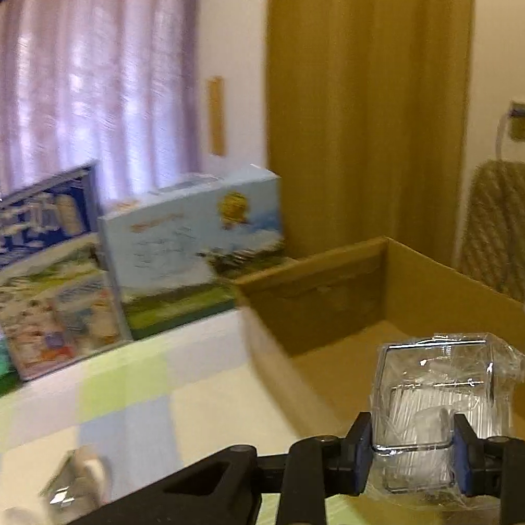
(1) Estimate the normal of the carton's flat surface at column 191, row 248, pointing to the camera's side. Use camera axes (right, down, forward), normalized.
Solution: [0.28, 0.33, -0.90]
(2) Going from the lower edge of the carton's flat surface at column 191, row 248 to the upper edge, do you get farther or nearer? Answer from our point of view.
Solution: nearer
